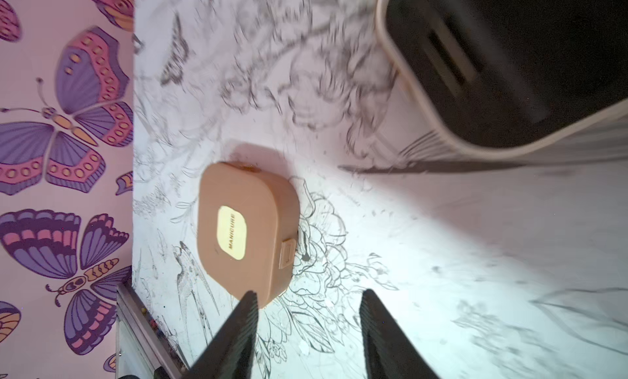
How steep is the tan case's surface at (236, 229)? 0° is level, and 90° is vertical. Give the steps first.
Normal (right, down, forward): (-0.54, 0.11, -0.83)
Up: (-0.55, 0.10, -0.83)
Result: 1°
